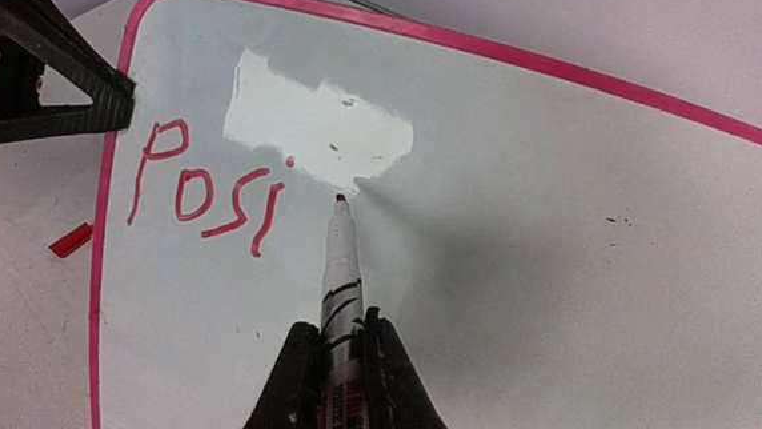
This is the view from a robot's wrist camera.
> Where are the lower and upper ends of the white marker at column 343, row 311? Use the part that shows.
column 342, row 428 and column 343, row 195
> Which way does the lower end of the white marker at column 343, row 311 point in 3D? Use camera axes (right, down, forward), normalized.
x=0.07, y=0.54, z=-0.84
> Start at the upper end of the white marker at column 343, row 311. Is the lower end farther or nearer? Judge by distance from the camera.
nearer
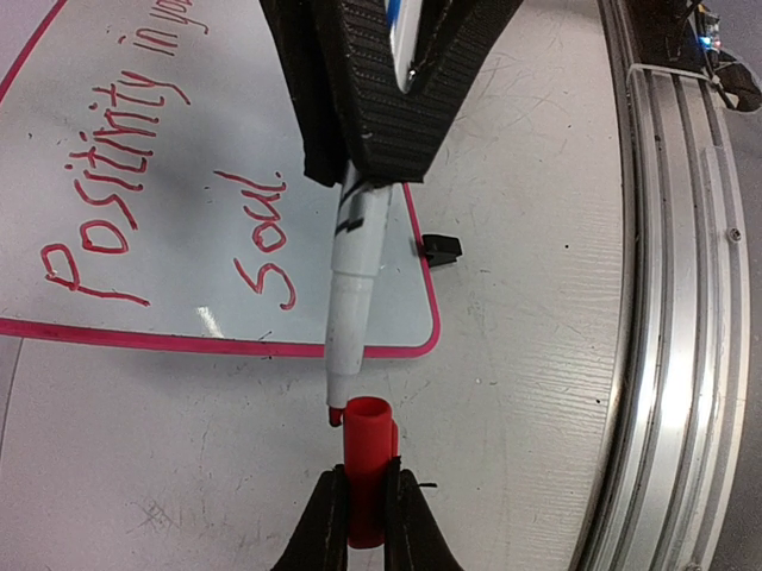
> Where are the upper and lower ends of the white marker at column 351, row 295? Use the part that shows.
column 369, row 165 and column 335, row 425
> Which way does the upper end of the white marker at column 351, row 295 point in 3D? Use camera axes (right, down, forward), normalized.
x=0.14, y=-0.96, z=-0.22
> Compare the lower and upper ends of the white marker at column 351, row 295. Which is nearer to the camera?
upper
